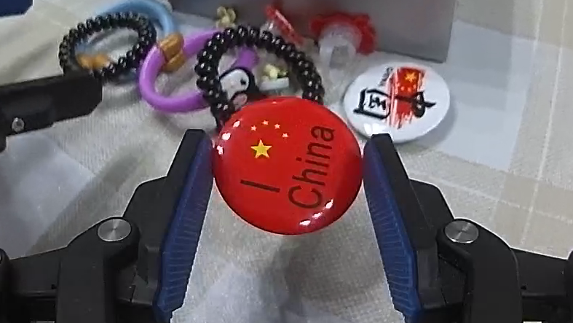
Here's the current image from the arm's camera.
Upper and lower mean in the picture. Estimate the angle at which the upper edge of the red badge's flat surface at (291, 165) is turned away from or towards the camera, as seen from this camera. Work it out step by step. Normal (right, down, forward): (0.03, -0.49, -0.87)
Result: away by 29 deg
